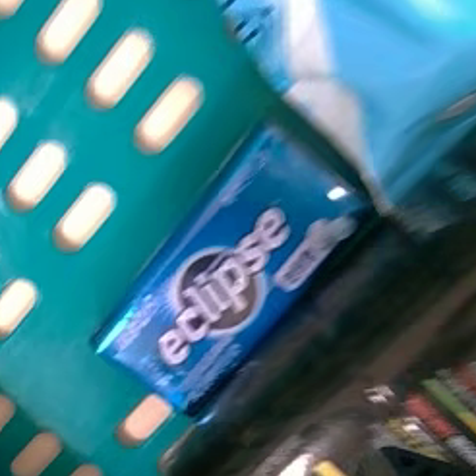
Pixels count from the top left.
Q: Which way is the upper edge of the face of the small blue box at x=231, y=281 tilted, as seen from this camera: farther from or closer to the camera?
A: closer
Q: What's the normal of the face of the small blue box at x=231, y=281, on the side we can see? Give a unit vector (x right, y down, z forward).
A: [0.01, 0.17, -0.99]
